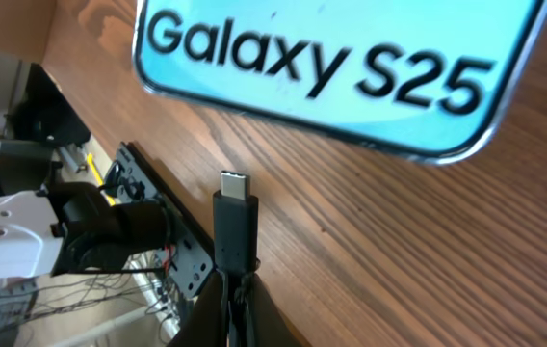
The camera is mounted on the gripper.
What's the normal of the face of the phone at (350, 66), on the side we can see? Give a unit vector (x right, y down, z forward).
(-0.24, 0.17, -0.95)

